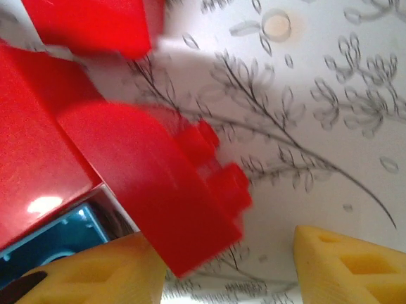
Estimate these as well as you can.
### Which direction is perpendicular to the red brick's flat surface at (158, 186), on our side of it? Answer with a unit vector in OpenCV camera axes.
[-0.03, 0.17, -0.98]

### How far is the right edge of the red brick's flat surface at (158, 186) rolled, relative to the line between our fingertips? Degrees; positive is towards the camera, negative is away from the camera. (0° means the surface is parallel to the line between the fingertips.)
-3

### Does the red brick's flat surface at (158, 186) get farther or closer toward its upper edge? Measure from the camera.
Closer.

